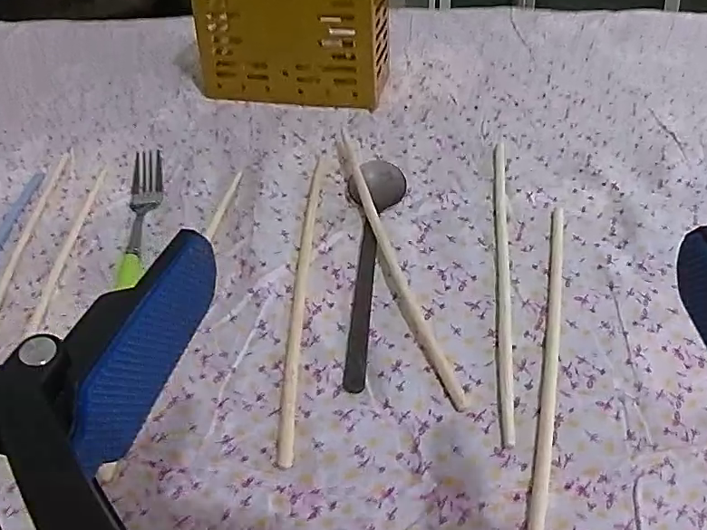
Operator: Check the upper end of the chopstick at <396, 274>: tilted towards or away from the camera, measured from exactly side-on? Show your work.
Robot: Ends: upper <337, 133>; lower <460, 412>
Axis, lower to upper (right, down, forward): (-0.25, -0.71, 0.66)
Result: away from the camera
